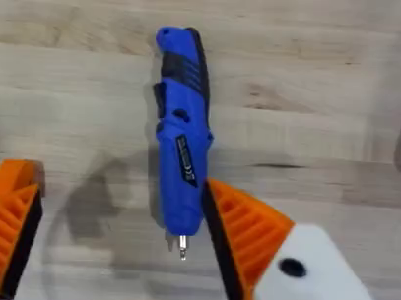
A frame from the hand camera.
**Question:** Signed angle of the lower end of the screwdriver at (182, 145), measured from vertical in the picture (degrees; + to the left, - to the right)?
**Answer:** 0

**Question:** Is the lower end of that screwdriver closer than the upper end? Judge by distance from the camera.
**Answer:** Yes

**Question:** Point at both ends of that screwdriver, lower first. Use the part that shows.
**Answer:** (183, 259) and (182, 25)

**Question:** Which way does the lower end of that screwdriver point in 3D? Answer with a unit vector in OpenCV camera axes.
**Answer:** (0.02, 0.99, -0.14)

